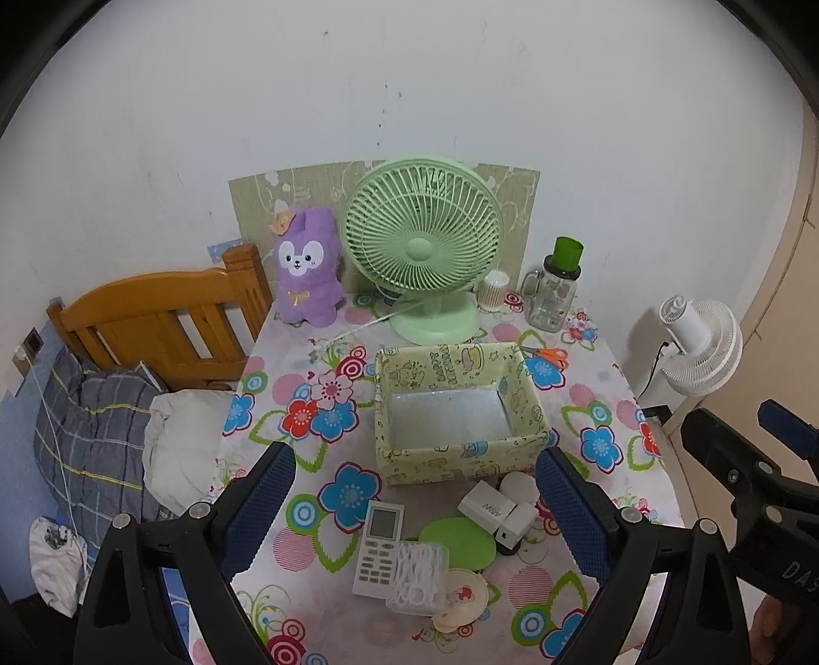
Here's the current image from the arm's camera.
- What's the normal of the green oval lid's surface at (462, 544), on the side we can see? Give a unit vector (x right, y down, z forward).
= x=0.00, y=-0.74, z=-0.67
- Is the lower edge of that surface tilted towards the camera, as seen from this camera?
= Yes
